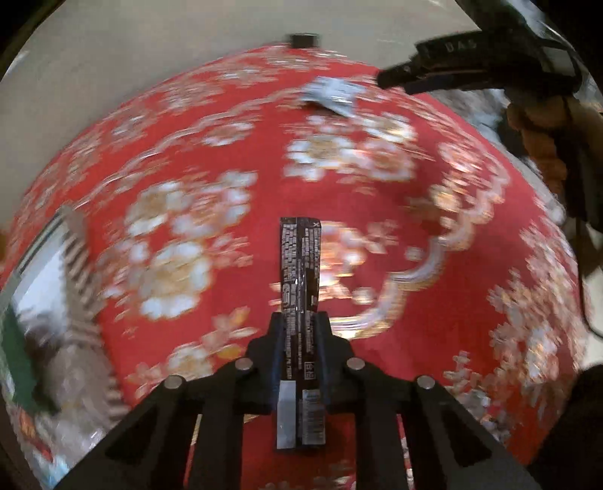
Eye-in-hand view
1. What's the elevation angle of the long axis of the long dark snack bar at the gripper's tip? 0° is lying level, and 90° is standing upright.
1 degree
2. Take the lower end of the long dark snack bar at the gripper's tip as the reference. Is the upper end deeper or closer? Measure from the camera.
deeper
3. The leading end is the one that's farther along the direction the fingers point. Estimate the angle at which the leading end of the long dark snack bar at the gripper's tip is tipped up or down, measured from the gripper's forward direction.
49 degrees up
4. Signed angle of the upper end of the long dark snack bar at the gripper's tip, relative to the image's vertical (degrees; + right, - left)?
-1
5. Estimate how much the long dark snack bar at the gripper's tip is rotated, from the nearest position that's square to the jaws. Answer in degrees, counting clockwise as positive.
-1
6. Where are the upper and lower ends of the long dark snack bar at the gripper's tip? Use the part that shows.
(297, 217) and (301, 449)
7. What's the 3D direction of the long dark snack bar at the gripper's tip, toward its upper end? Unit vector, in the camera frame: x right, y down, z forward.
[-0.02, -0.87, 0.49]
